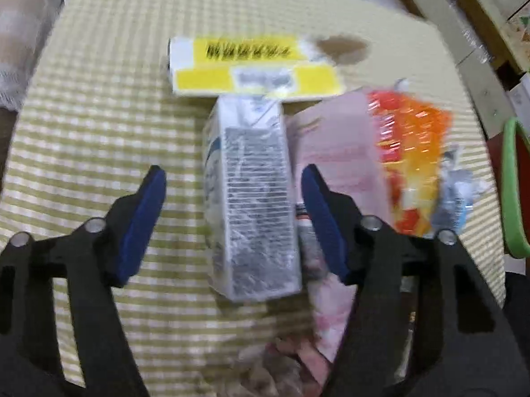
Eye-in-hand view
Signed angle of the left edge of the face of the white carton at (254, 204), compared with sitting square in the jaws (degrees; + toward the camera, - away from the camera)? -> 12
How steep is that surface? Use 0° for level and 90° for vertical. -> 3°
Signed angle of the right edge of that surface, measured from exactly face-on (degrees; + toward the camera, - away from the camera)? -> -17
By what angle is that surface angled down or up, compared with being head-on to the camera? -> 6° up
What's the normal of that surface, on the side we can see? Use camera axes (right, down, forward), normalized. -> x=0.32, y=-0.12, z=-0.94
